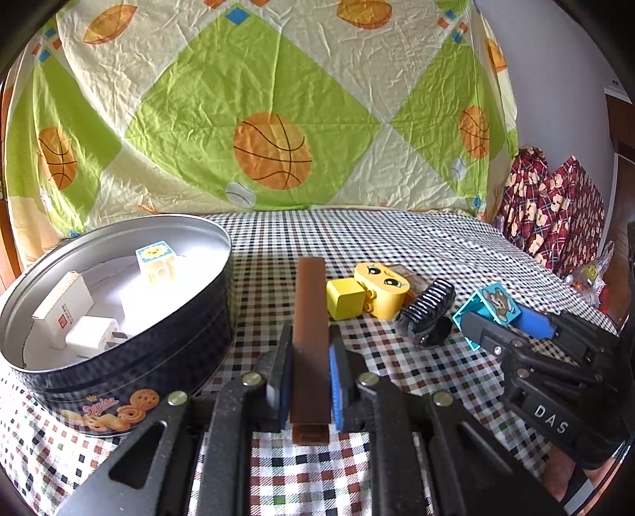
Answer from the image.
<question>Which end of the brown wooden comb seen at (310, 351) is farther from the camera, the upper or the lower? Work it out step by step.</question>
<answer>Ends: lower (310, 445); upper (311, 257)
Axis, upper to lower (right, down, forward): [0.02, 0.74, -0.67]
Result: upper</answer>
